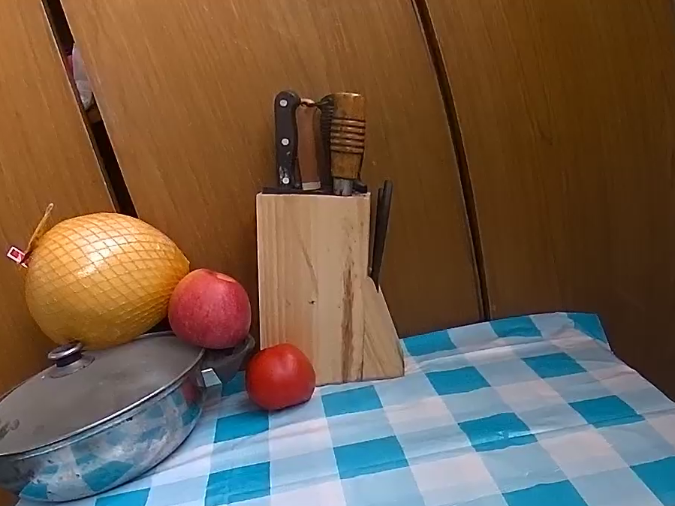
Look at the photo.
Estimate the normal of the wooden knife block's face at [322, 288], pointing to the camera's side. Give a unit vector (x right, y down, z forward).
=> (-0.07, 0.18, -0.98)
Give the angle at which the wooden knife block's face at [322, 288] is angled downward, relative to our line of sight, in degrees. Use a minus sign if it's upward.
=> 14
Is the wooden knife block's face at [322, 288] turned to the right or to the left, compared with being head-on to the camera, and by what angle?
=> left by 6°
